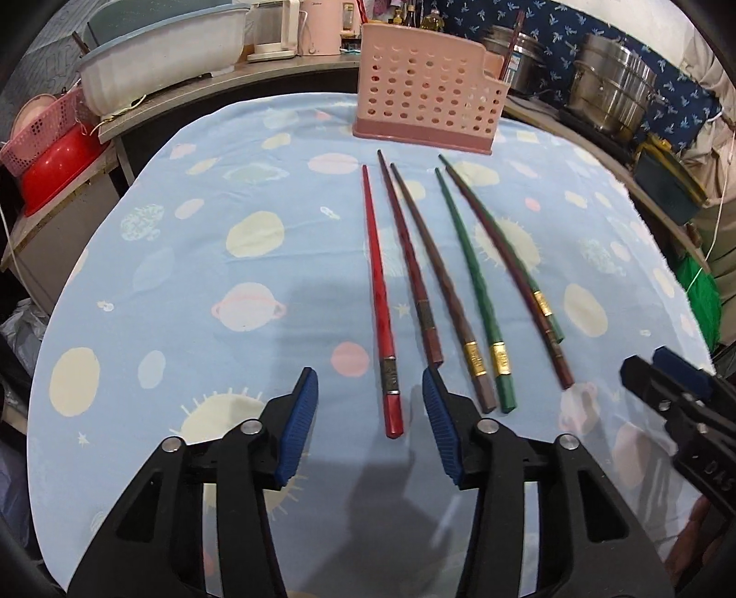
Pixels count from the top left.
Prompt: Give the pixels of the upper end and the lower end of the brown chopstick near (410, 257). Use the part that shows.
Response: (378, 150) and (436, 367)

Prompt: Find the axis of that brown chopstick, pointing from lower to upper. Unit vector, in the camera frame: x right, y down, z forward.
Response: [-0.10, -0.81, 0.58]

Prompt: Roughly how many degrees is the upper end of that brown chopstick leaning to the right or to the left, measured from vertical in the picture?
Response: 15° left

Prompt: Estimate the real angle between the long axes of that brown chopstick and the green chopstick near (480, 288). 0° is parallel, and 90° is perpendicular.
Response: 5°

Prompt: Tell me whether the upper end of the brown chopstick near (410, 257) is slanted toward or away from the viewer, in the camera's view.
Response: away

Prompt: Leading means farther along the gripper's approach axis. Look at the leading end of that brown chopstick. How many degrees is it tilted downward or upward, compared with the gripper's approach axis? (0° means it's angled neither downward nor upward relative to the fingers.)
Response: 39° up

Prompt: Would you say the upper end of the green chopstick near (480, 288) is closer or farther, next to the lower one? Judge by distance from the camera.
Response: farther

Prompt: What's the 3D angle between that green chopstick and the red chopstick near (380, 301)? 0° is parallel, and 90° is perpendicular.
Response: 3°

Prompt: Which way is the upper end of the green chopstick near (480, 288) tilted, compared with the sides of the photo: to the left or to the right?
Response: left

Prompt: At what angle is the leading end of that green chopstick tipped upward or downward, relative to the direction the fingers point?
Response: 38° up

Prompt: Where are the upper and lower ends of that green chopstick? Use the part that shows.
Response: (436, 168) and (510, 412)

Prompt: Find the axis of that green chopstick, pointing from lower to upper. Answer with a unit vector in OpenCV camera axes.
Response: [-0.01, -0.81, 0.59]

